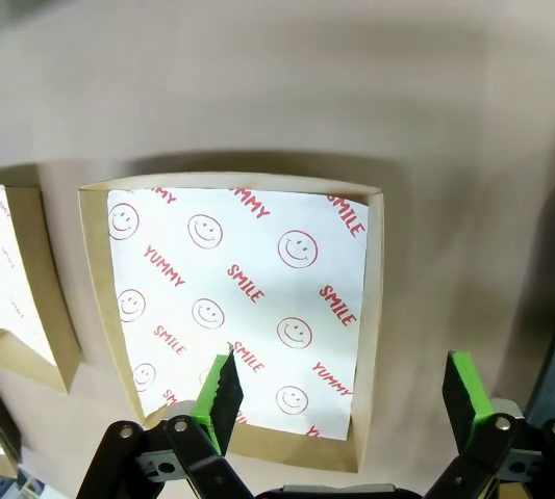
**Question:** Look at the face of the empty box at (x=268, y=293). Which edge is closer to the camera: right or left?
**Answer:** Right.

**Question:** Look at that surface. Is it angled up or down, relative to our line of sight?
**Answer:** Down.

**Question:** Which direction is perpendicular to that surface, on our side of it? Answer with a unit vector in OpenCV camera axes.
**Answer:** [-0.29, 0.35, -0.89]

